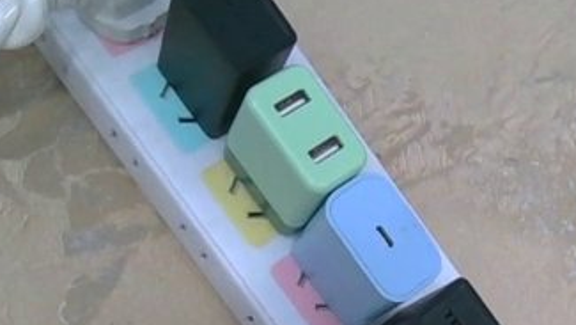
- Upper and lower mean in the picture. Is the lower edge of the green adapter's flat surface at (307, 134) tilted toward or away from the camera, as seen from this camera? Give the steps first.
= Normal (right, down, forward): [0.24, -0.38, -0.89]
Result: Toward the camera.
